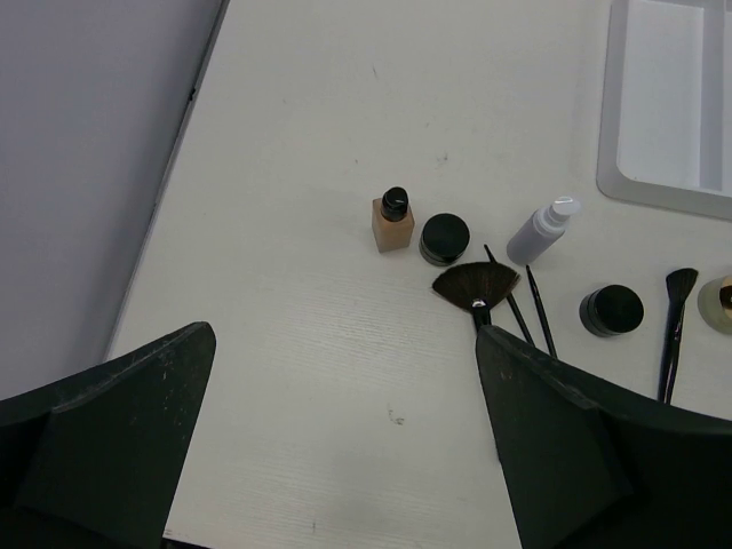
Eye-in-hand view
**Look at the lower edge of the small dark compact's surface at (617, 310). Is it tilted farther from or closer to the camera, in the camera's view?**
closer

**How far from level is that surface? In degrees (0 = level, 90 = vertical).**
1 deg

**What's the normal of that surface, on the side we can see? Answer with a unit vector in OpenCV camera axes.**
[-0.03, -0.26, -0.97]

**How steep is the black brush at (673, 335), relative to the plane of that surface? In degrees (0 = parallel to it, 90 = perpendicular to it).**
3 deg

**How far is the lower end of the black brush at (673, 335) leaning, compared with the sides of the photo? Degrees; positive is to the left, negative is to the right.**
8

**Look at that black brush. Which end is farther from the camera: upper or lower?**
upper

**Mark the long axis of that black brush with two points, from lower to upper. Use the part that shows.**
(664, 403) and (682, 267)

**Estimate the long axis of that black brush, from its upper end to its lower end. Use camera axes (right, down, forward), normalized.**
[-0.25, 0.95, -0.19]

